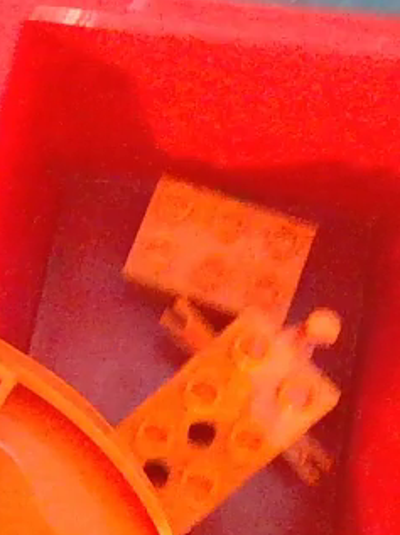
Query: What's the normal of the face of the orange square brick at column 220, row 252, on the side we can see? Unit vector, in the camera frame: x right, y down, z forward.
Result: [0.10, -0.29, -0.95]
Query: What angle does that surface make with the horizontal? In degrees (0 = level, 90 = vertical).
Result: 2 degrees
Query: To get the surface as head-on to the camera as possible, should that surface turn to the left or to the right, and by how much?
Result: Turn it left by 8 degrees
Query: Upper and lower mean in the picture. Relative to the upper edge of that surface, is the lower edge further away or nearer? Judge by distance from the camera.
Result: Nearer
